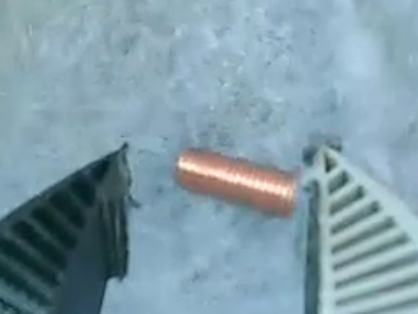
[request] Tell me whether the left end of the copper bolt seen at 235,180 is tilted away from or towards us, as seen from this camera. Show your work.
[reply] Ends: left 175,164; right 297,197
Axis, right to left (right, down, forward): [-0.94, -0.25, 0.22]
Result: Away
